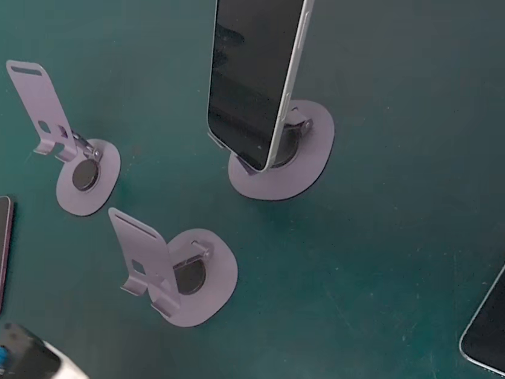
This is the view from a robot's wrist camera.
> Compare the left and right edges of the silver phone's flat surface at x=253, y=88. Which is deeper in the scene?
the left edge
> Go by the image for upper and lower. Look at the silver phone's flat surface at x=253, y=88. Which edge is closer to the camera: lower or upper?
the upper edge
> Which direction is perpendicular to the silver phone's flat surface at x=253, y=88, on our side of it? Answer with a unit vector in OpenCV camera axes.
x=-0.72, y=0.39, z=-0.57
